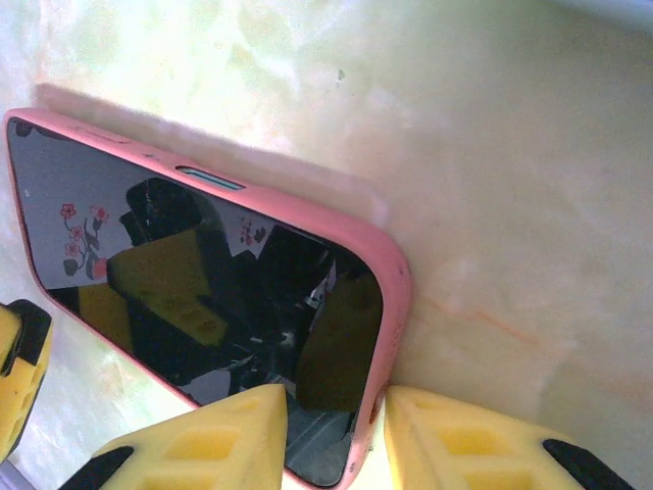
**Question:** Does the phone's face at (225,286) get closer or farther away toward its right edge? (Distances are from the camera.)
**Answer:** closer

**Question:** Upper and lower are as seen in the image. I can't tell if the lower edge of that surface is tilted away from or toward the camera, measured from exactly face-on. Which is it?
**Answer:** away

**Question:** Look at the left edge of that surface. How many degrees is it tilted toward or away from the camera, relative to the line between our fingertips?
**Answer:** away by 31°

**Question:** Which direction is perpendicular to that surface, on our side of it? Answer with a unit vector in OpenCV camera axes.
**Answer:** (-0.52, 0.27, -0.81)

